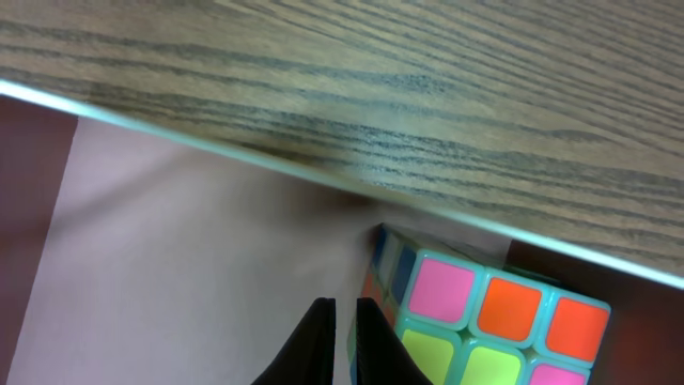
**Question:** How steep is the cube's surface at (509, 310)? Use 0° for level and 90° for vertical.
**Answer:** 2 degrees.

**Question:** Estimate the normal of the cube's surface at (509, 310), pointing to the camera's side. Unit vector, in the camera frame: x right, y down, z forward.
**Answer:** (0.05, -0.01, -1.00)

